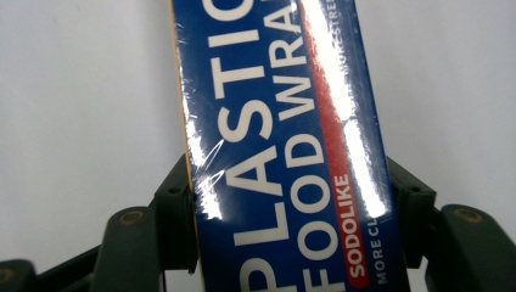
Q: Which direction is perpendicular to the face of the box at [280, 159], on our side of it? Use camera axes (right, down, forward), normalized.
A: x=-0.03, y=-0.12, z=-0.99
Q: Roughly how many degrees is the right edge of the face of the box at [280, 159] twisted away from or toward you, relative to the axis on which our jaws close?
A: Toward by 2°
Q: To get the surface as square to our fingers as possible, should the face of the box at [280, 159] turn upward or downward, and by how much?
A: Turn it down by 25°
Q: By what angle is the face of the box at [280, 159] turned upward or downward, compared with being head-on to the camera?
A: Up by 4°
